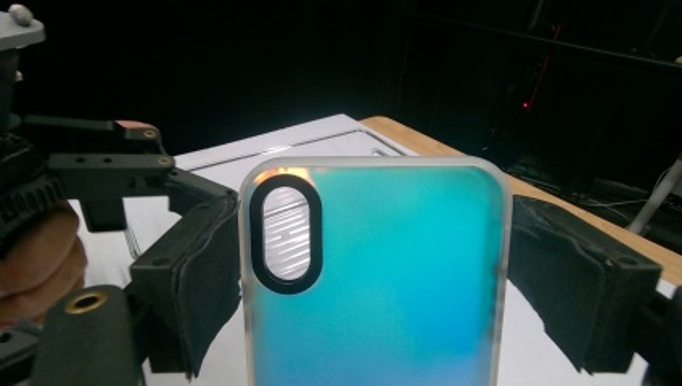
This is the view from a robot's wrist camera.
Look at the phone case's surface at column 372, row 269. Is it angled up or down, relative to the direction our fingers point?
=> Up
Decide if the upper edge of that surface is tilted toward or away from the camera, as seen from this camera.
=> Toward
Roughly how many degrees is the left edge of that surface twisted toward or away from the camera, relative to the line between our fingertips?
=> 0 deg
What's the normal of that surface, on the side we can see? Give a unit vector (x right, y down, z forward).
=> [0.02, 0.07, -1.00]
